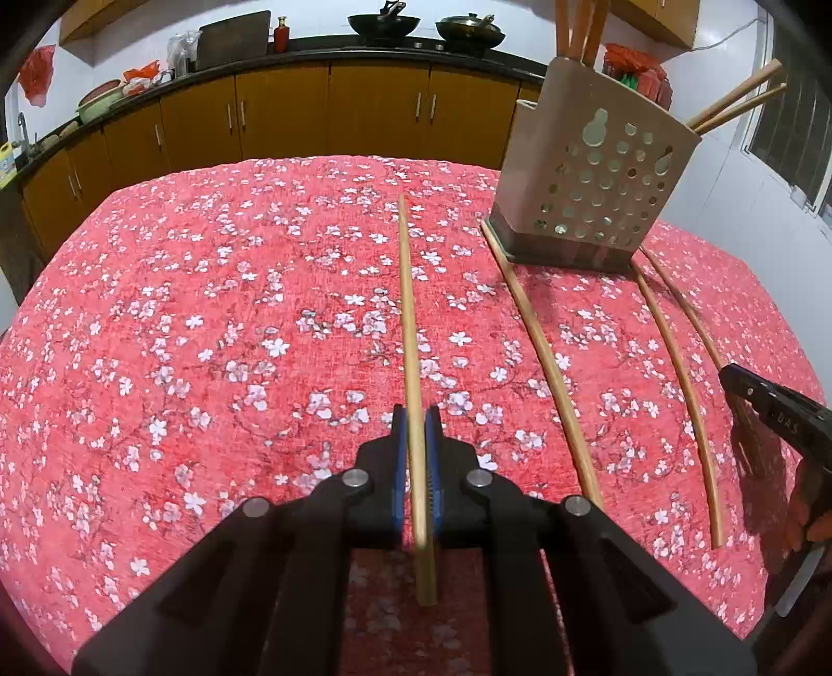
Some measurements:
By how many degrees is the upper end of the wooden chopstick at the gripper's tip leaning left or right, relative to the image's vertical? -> 4° left.
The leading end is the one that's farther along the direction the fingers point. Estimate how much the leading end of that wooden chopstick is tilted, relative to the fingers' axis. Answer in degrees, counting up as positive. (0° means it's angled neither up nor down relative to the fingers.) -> 31
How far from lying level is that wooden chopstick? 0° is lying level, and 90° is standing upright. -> 6°.
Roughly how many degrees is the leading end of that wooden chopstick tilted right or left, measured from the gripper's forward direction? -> 3° left.
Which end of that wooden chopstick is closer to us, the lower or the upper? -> Lower.
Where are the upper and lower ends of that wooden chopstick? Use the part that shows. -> [401, 194] and [428, 605]
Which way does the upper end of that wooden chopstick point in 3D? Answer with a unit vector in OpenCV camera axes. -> x=-0.06, y=-0.72, z=0.69
